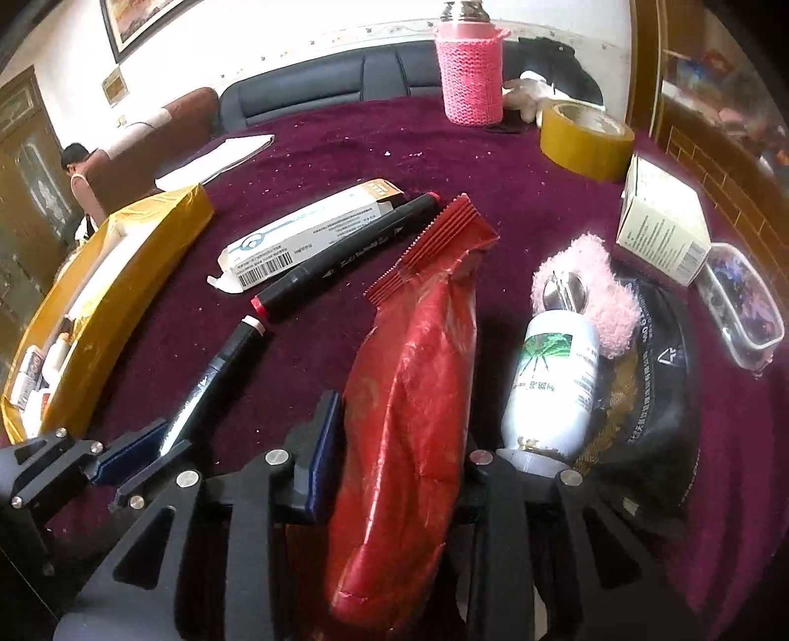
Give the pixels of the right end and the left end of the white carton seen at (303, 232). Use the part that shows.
(399, 186) and (210, 287)
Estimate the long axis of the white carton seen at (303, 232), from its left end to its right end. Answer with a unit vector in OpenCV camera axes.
(0.83, -0.50, 0.23)
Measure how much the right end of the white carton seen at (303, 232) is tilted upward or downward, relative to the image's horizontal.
upward by 28 degrees
